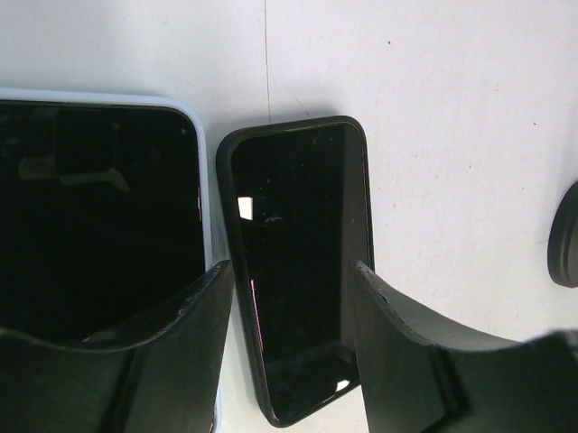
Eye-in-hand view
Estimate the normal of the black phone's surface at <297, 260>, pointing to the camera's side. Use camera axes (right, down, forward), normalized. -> x=0.53, y=0.18, z=-0.83
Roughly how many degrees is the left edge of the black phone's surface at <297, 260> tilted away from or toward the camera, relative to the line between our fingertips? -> Toward the camera by 32°
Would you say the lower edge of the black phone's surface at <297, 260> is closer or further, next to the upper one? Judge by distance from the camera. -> Further
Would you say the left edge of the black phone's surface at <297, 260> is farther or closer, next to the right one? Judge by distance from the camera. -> Closer
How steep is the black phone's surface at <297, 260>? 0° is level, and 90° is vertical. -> 2°
